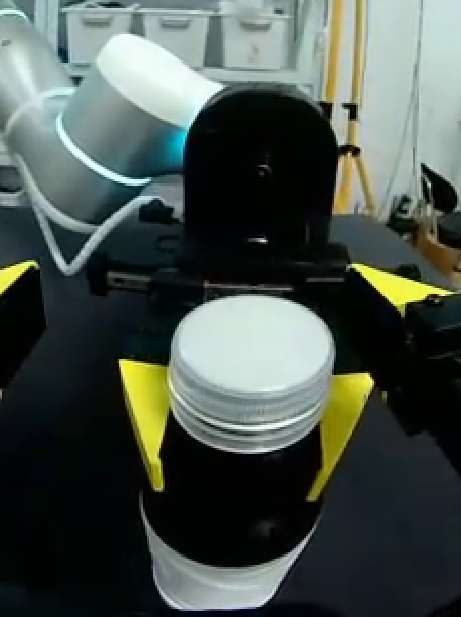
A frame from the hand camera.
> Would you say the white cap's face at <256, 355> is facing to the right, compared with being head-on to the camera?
yes
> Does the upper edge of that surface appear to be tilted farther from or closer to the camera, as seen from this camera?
farther
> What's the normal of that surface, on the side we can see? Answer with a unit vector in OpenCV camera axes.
[0.08, -0.80, -0.60]
